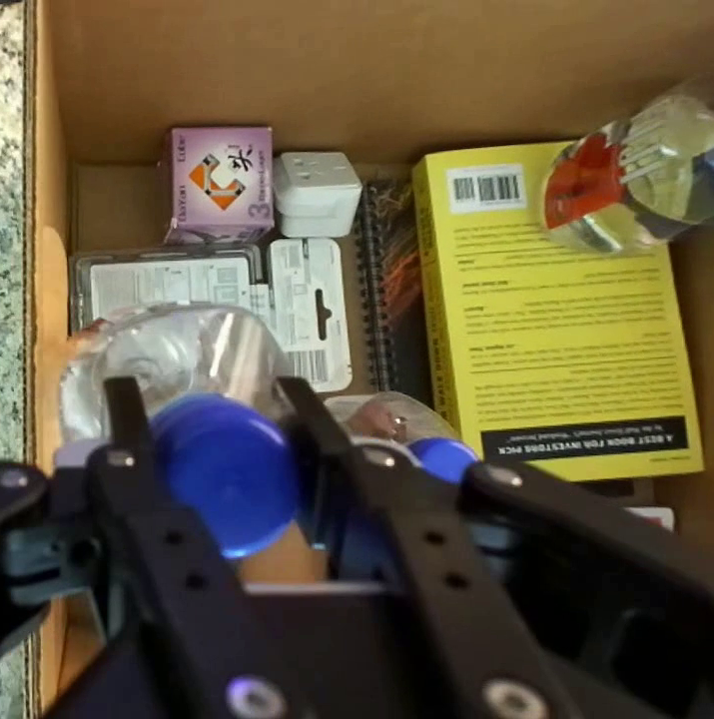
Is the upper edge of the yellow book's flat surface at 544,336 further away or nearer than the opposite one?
Further away

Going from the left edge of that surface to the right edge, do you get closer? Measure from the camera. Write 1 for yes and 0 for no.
0

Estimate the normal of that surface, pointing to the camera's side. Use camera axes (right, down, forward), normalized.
(0.32, -0.10, -0.94)

